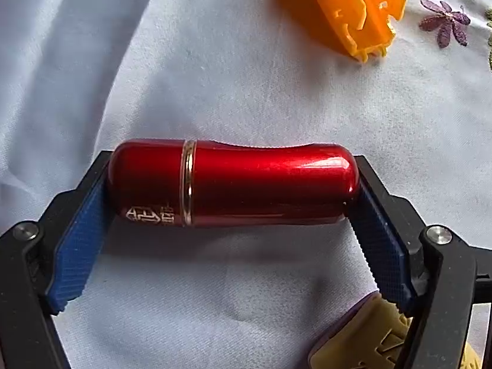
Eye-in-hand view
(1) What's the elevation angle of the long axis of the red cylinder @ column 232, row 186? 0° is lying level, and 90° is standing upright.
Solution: 2°.
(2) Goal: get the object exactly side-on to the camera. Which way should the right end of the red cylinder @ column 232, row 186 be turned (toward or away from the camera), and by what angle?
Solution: Turn it toward the camera by 1°.
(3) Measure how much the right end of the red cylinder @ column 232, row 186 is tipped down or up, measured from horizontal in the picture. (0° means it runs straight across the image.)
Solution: Down by 1°.
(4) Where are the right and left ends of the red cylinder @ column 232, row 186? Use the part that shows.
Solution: column 358, row 183 and column 107, row 179
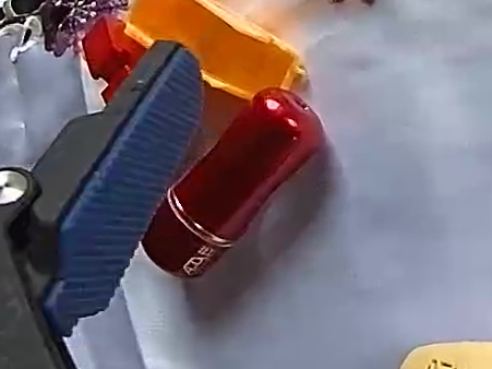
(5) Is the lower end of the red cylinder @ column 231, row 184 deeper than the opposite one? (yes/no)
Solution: Yes.
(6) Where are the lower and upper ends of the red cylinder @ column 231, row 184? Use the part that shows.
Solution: column 162, row 269 and column 301, row 98
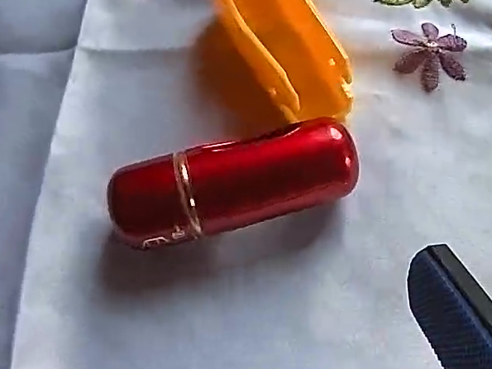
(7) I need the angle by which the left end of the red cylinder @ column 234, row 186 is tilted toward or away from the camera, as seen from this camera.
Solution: Toward by 4°.
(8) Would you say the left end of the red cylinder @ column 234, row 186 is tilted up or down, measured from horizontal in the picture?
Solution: Down.
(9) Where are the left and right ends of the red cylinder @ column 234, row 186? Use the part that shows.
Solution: column 111, row 218 and column 356, row 150
